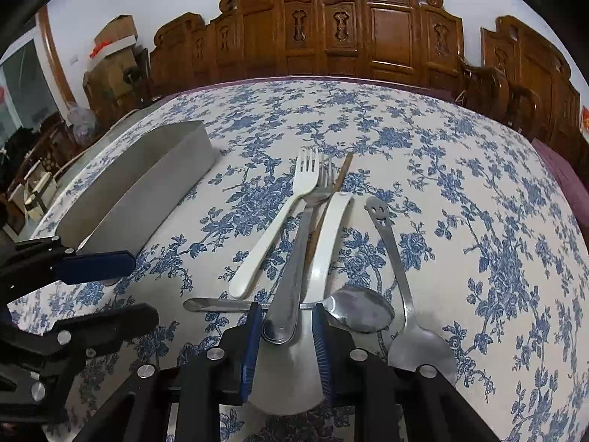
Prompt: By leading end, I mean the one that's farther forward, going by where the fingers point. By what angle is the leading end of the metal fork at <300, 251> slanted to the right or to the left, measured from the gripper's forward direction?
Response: 19° right

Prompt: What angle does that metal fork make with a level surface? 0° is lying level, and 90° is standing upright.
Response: 6°

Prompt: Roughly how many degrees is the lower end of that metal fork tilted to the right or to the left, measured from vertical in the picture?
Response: 17° left

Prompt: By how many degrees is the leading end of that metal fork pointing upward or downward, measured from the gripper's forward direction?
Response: 37° up

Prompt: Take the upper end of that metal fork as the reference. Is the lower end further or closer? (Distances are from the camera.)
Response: closer

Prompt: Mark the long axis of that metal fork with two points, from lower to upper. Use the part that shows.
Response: <271, 342> and <328, 159>

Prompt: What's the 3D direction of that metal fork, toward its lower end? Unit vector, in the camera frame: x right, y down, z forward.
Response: [-0.25, 0.66, -0.71]

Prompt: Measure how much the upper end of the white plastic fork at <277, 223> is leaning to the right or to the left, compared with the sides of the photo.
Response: 32° right

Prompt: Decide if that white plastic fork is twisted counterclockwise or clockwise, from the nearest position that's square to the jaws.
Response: CW

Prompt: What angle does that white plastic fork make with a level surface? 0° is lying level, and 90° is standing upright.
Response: 2°

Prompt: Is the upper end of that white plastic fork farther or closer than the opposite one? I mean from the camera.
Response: farther

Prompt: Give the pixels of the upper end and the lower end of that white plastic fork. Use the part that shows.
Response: <323, 152> and <232, 296>

